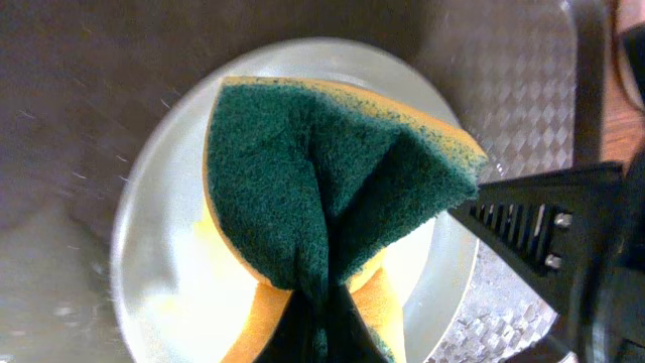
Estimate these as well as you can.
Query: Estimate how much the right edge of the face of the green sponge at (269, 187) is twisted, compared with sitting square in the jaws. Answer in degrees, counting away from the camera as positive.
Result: 2
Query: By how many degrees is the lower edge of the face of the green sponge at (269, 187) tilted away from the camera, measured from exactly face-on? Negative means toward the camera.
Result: -1
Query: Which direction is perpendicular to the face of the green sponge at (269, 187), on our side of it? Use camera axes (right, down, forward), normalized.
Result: (0.03, -0.03, -1.00)
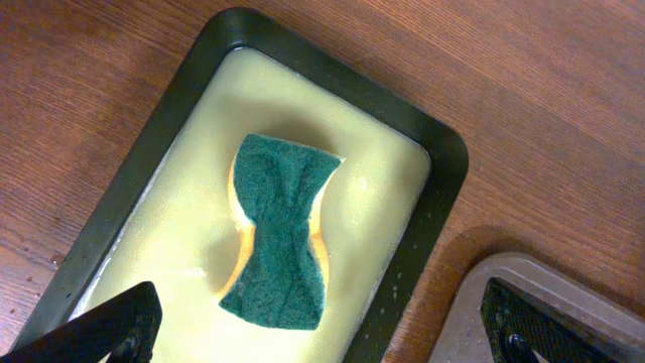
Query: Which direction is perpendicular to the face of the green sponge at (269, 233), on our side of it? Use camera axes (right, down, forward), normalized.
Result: (0.25, -0.01, -0.97)
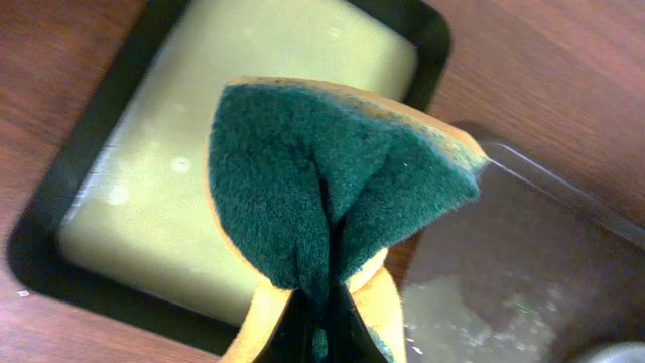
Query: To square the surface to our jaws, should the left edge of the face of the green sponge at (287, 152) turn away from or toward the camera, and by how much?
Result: turn it 1 degree toward the camera
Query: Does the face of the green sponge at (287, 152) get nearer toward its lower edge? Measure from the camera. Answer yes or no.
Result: yes
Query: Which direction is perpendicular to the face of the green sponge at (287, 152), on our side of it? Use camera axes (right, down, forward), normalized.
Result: (-0.03, -0.14, -0.99)
